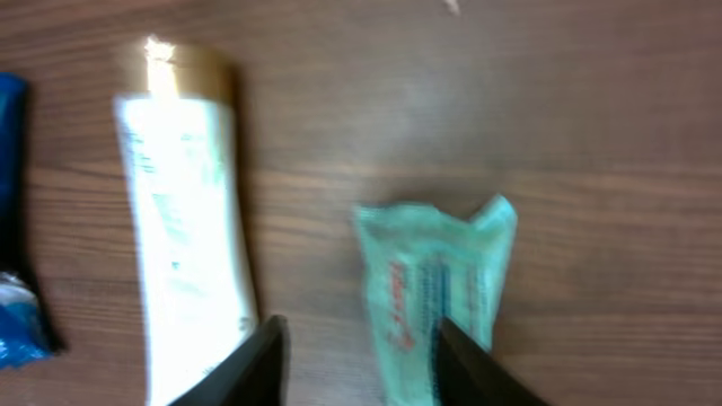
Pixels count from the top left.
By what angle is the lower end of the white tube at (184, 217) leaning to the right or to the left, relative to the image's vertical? 8° right
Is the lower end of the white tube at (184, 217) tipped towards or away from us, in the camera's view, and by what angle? 15° away
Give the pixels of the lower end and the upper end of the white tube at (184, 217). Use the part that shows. (209, 392) and (161, 39)
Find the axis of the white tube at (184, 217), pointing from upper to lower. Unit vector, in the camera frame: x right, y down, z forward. [0.03, 0.98, 0.22]
